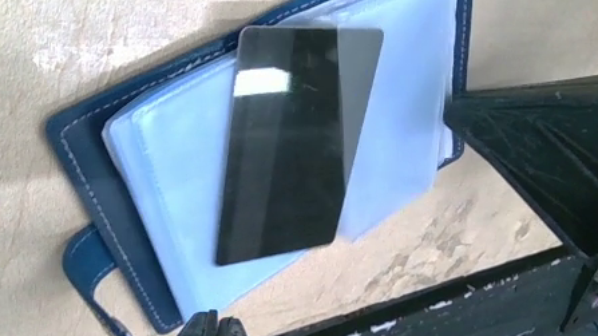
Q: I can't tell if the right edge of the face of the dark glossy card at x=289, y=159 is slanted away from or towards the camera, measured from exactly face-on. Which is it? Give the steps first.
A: Normal (right, down, forward): (0.52, 0.44, -0.74)
Result: Away from the camera
